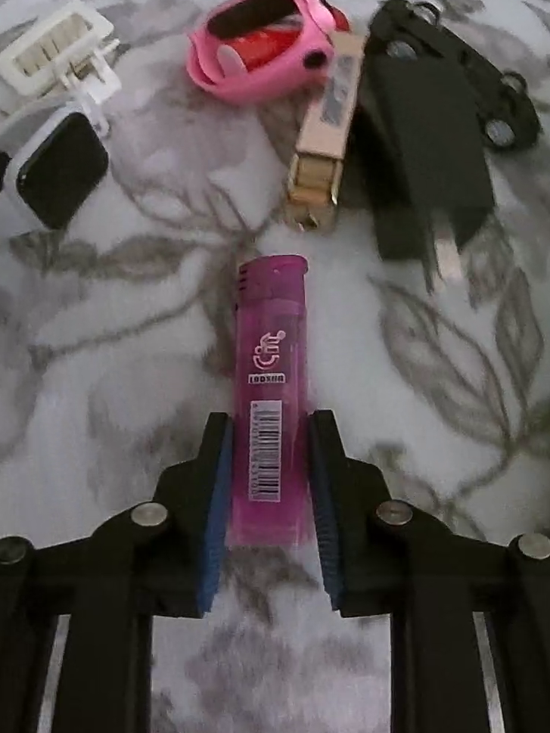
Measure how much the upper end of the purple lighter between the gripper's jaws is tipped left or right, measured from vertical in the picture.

1° right

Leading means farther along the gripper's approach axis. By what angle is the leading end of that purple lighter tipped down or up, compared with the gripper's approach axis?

54° up

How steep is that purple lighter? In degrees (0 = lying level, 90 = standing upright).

1°

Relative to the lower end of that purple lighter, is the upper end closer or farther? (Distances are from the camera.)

farther

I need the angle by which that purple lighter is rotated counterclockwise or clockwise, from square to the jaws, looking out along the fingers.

1° clockwise

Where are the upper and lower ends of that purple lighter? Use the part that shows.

(272, 254) and (268, 545)

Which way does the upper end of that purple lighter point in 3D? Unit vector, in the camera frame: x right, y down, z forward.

(0.01, -0.97, 0.23)

